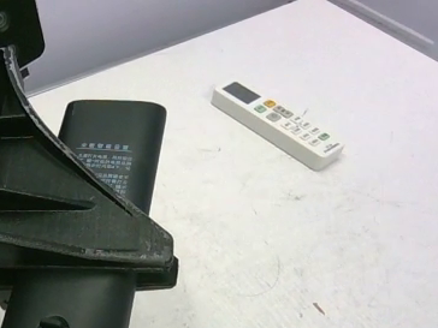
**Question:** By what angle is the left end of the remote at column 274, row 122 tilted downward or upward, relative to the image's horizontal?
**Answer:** Up by 31 degrees

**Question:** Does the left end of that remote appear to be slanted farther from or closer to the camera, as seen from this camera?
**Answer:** Farther

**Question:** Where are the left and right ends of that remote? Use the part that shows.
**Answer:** column 216, row 87 and column 335, row 159

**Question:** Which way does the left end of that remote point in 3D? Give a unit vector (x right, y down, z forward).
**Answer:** (-0.71, -0.54, 0.45)

